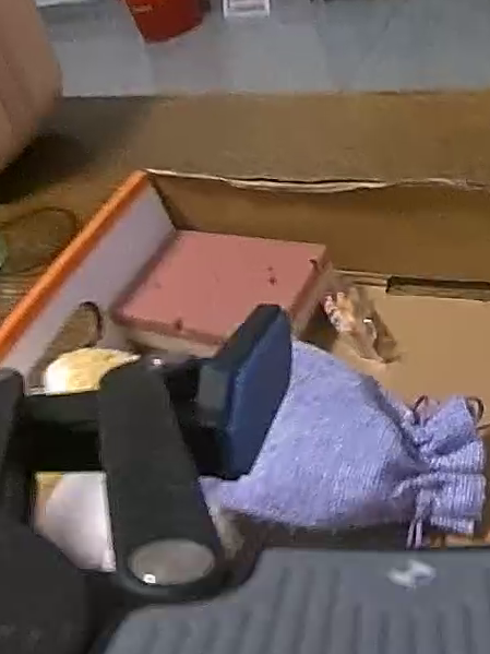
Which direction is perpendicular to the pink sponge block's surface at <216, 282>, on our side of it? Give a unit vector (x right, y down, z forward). (-0.32, -0.68, -0.66)
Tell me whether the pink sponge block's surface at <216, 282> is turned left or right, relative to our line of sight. left
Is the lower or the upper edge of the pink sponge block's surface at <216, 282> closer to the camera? lower
